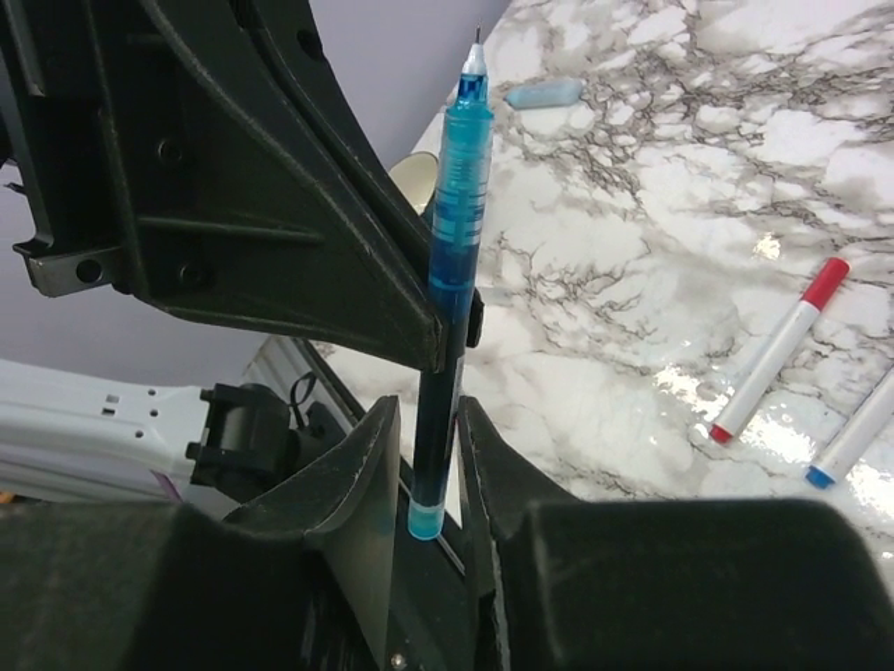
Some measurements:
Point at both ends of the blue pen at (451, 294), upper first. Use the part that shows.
(479, 32) and (425, 539)
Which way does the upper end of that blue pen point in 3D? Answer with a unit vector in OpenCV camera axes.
x=0.09, y=-0.87, z=-0.49
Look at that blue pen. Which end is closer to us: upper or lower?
the upper end
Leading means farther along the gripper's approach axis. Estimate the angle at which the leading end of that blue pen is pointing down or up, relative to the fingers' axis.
up by 70°
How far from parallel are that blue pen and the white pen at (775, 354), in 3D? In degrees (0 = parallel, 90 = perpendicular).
38°
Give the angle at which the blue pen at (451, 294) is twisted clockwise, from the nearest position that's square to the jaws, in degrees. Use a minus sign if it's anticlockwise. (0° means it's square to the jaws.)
6
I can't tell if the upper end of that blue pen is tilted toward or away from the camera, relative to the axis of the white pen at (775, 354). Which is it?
toward the camera
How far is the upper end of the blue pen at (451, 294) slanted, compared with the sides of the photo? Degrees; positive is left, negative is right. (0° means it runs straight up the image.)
-6
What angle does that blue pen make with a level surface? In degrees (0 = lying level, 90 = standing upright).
37°
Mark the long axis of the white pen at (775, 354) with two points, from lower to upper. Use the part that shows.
(716, 441) and (840, 259)
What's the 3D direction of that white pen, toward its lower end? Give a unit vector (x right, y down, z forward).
x=-0.55, y=0.83, z=0.04
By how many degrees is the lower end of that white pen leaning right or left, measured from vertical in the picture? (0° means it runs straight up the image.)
left by 34°
